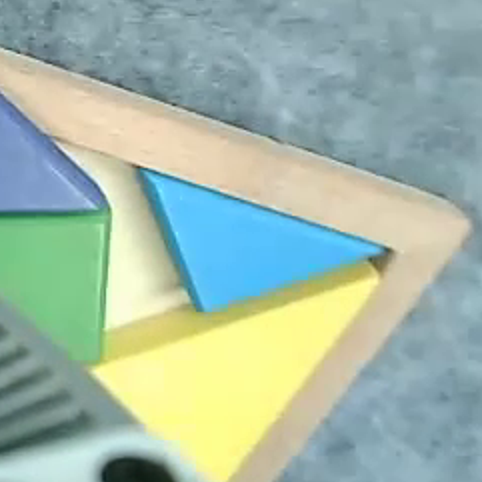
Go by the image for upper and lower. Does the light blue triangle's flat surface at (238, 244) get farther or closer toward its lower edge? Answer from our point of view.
Farther

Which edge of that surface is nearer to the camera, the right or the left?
Left

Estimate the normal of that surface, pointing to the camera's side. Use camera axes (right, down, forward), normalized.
(0.34, 0.53, -0.77)

